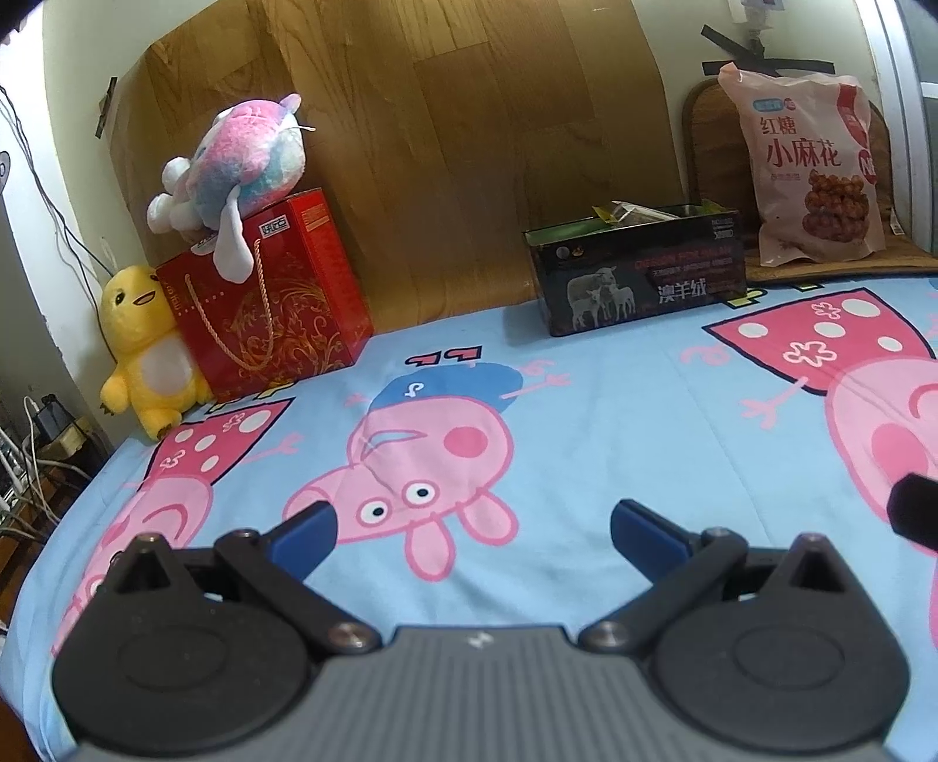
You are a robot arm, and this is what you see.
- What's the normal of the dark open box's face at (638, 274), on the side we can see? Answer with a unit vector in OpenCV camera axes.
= (-0.03, 0.42, -0.91)
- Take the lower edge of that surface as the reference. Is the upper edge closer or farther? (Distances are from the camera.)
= Closer.
